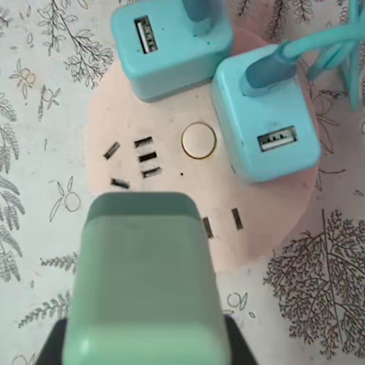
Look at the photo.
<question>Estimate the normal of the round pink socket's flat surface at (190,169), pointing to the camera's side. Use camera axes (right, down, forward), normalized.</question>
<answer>x=-0.03, y=0.02, z=-1.00</answer>
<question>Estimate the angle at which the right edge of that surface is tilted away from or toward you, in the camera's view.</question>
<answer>0 degrees</answer>
